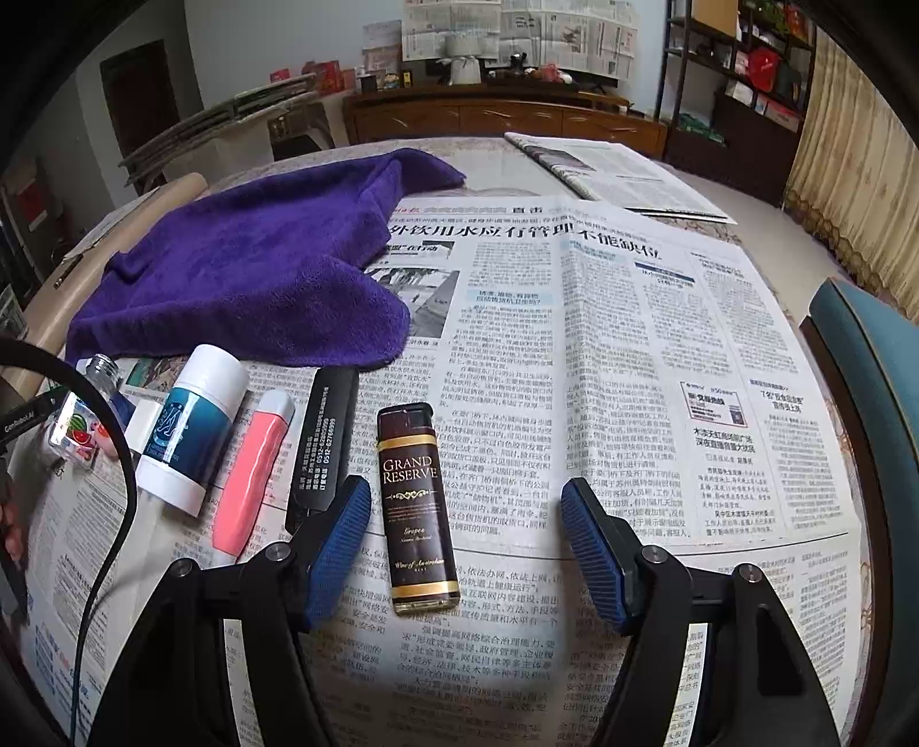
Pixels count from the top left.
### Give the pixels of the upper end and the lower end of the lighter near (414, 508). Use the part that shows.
(404, 403) and (428, 613)

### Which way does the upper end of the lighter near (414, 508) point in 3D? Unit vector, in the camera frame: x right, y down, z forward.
x=-0.15, y=-0.78, z=0.61

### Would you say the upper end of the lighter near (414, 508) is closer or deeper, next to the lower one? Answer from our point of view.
Deeper.

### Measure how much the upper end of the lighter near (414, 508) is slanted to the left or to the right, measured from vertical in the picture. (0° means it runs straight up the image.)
Left by 7 degrees.

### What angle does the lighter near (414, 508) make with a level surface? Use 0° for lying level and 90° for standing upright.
1 degree.

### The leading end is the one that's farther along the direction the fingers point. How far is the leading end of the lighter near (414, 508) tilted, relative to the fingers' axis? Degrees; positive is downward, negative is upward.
-40

